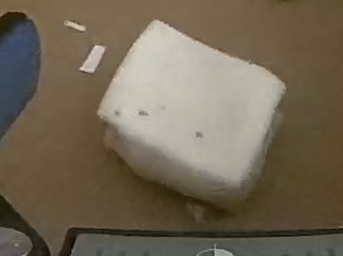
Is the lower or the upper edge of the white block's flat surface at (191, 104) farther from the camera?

upper

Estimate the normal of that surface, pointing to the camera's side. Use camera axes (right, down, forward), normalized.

[0.02, -0.37, -0.93]

